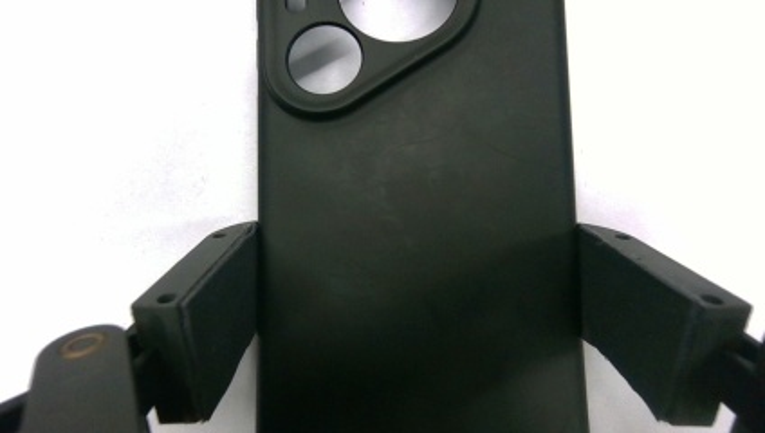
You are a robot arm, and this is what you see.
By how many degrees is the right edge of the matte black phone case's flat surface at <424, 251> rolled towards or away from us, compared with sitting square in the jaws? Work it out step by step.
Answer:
Normal (right, down, forward): (-0.02, -0.04, -1.00)
Line between the fingertips: (1.00, 0.01, 0.00)
Result: Towards us by 1°
